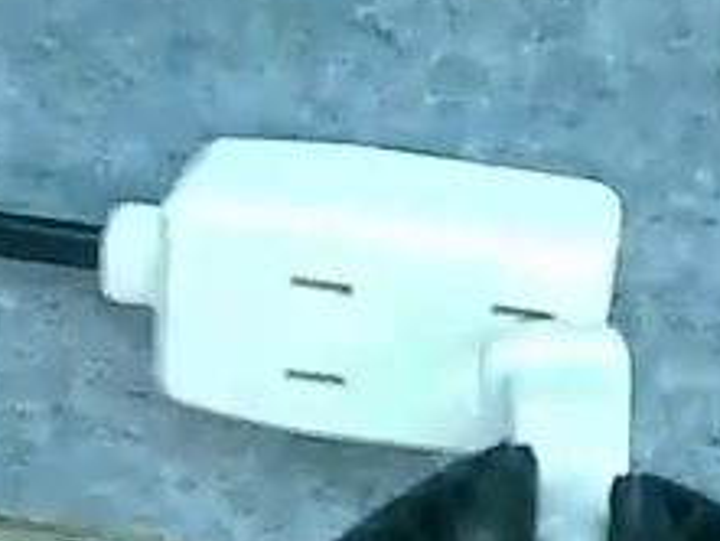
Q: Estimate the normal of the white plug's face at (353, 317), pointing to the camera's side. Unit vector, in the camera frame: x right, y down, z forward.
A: (-0.22, 0.40, -0.89)
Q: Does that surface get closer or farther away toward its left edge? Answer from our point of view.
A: farther away
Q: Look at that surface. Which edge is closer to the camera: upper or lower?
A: the upper edge
